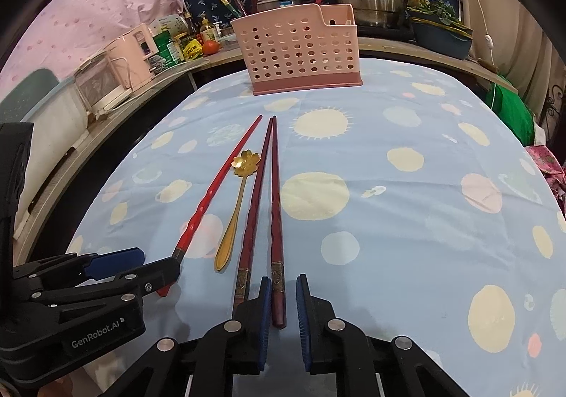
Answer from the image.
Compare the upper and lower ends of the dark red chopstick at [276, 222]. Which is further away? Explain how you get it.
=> Ends: lower [279, 328]; upper [274, 116]
Axis, upper to lower (right, down, forward): (0.04, 0.72, -0.69)
Result: The upper end
